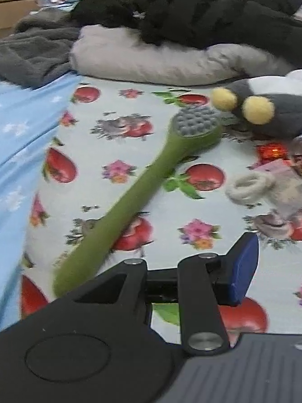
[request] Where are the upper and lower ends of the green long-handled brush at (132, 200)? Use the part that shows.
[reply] (215, 107) and (58, 298)
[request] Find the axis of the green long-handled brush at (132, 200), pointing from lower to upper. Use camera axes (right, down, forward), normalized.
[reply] (0.50, -0.62, 0.61)
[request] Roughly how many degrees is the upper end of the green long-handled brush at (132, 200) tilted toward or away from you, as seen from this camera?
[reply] away by 41°
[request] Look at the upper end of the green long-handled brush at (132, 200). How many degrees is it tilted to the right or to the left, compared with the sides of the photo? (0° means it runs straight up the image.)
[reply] right by 39°
